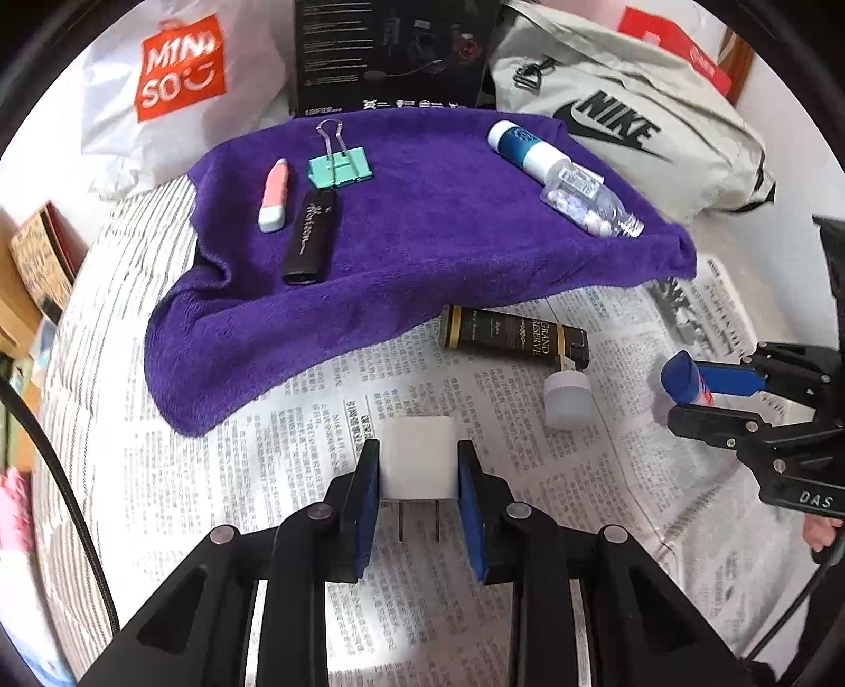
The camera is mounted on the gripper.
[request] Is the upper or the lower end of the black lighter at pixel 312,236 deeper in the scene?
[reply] Upper.
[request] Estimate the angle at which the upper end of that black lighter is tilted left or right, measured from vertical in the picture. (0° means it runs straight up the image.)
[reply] 14° right.
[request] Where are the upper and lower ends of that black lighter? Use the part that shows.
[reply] 325,187 and 301,286
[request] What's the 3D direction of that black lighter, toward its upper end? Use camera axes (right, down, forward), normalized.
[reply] [-0.04, -0.88, 0.48]
